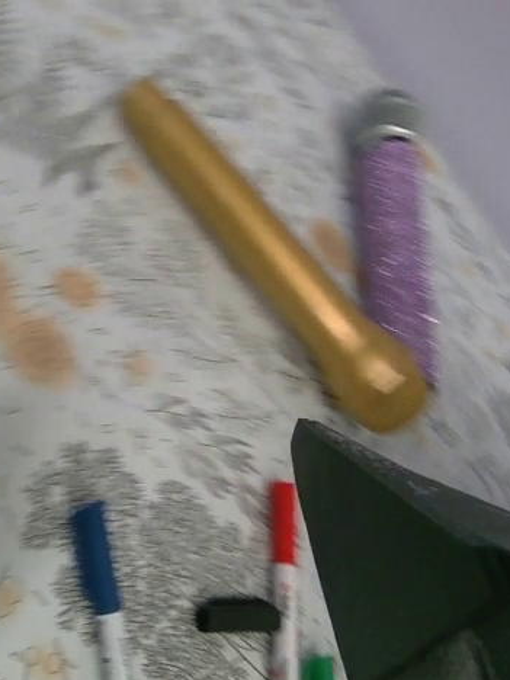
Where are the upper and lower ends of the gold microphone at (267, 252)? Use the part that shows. (125, 91) and (411, 418)
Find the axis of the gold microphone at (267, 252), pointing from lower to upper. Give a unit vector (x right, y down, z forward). (-0.64, -0.75, -0.17)
